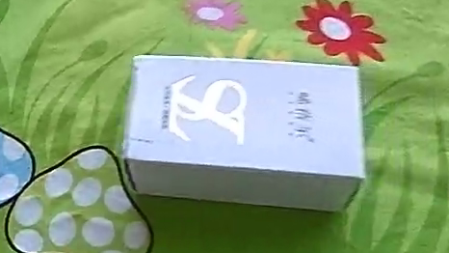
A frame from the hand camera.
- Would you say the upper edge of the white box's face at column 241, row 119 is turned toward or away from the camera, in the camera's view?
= away
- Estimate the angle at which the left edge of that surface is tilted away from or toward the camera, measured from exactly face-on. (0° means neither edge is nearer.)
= toward by 3 degrees
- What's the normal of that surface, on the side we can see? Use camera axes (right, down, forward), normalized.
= (0.03, -0.43, -0.90)
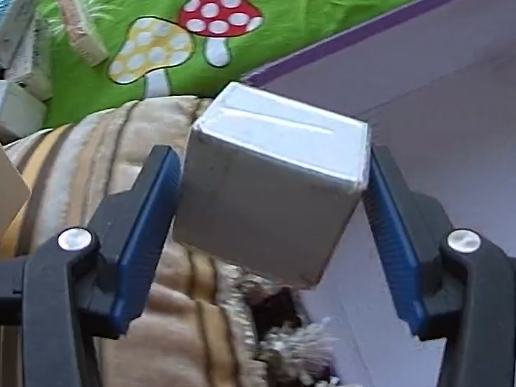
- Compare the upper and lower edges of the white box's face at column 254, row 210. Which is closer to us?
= upper
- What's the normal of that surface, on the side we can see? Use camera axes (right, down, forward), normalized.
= (-0.30, 0.50, -0.81)
